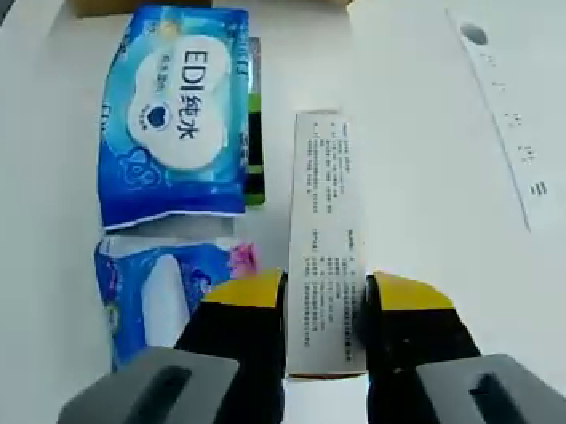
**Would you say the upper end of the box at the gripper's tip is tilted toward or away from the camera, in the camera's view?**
Away from the camera

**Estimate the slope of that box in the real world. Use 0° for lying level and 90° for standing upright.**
9 deg

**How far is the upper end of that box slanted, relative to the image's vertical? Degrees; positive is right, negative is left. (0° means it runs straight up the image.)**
0

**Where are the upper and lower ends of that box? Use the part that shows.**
(x=326, y=112) and (x=324, y=379)

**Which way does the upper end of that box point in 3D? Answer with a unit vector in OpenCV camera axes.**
(0.07, -0.91, 0.41)

